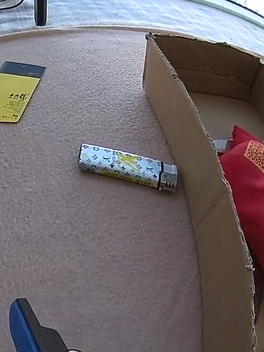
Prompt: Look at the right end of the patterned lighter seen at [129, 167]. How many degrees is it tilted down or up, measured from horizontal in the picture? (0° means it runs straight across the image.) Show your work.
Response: Ends: right [177, 181]; left [79, 155]
Result: 15° down

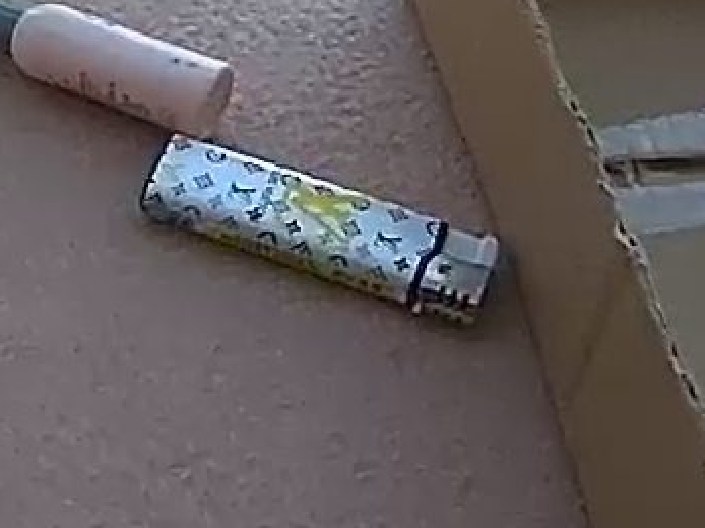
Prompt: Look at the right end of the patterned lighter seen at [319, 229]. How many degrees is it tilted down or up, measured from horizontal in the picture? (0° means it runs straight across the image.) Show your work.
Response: Ends: right [489, 287]; left [148, 173]
Result: 18° down

